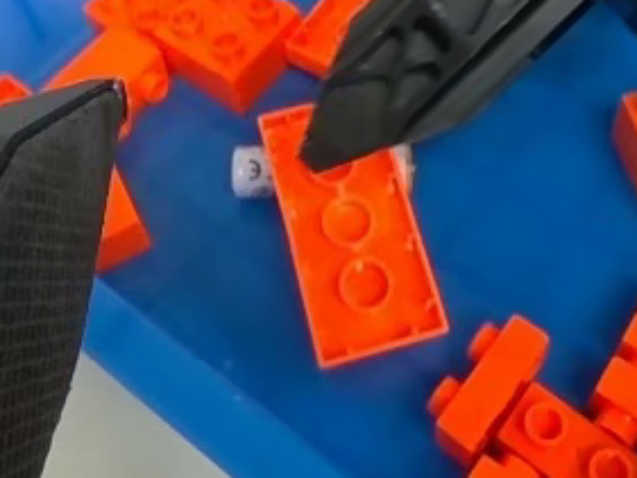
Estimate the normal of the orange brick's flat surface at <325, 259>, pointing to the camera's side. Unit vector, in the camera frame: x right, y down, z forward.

(-0.10, -0.23, -0.97)

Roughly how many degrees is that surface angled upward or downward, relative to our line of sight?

12° upward

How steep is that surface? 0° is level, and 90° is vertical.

14°

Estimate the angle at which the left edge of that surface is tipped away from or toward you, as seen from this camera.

5° away from me

